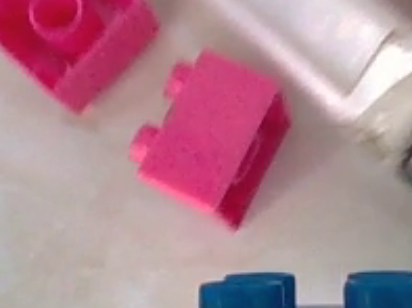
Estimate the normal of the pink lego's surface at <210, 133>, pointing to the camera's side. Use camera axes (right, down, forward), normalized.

(-0.21, -0.24, -0.95)

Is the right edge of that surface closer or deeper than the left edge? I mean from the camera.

closer

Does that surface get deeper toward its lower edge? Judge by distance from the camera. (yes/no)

no

